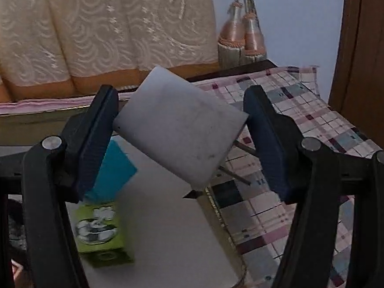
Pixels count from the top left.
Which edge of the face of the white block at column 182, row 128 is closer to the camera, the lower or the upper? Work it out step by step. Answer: Normal (right, down, forward): x=-0.09, y=-0.20, z=-0.98
Result: lower
